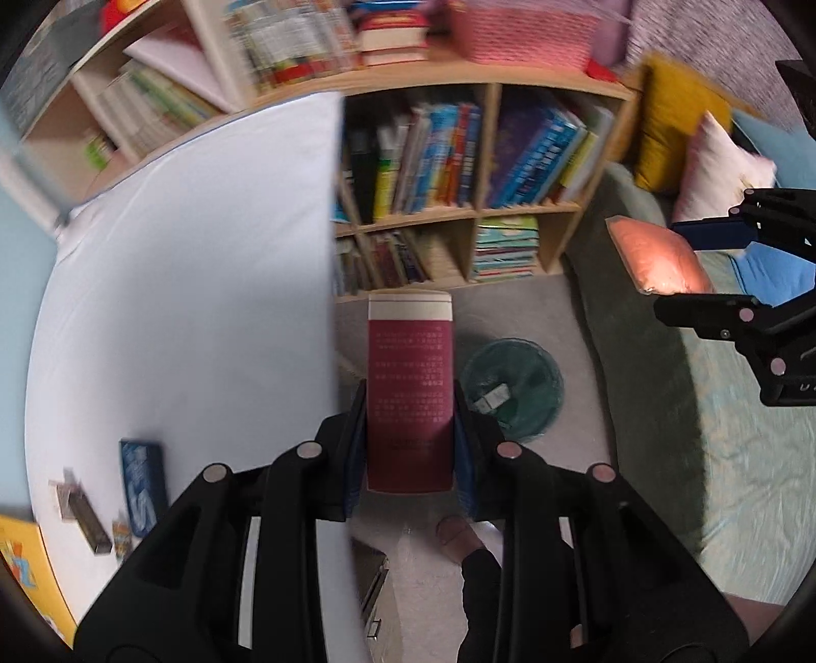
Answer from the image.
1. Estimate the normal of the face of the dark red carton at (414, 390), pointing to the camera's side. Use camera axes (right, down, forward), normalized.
[0.03, -0.24, -0.97]
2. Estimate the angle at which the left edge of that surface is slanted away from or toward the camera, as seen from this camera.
Toward by 3°
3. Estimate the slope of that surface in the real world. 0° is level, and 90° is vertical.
8°
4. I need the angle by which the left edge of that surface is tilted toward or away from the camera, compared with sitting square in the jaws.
Toward by 1°
